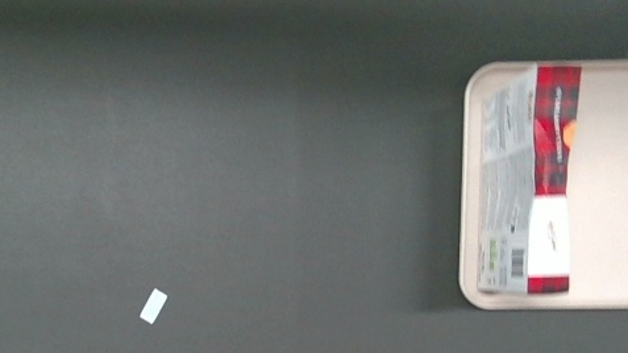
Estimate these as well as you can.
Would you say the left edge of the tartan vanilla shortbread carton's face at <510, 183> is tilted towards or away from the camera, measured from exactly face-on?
away

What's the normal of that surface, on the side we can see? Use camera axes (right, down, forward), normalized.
(-0.99, 0.01, -0.12)

